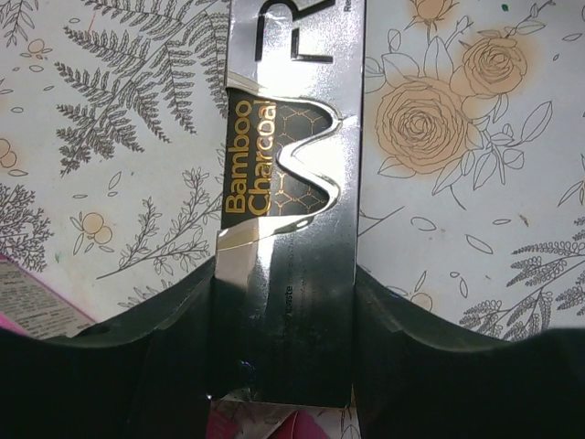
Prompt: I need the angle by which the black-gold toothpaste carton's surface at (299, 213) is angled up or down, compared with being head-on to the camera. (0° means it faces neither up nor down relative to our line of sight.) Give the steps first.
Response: Normal (right, down, forward): x=-0.04, y=-0.10, z=-0.99
Result: up by 6°

